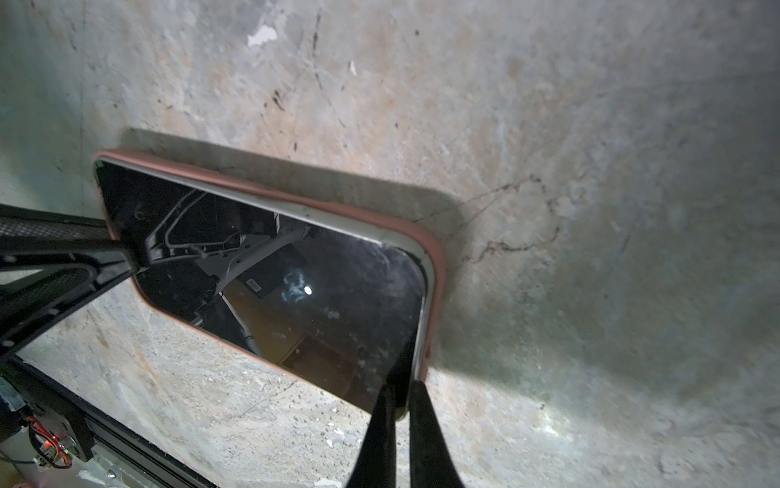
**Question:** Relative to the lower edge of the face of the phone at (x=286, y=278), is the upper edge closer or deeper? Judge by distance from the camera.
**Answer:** Closer.

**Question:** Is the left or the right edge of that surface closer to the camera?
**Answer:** The right edge.

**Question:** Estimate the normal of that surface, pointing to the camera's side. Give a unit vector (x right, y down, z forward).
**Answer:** x=-0.35, y=0.36, z=-0.87

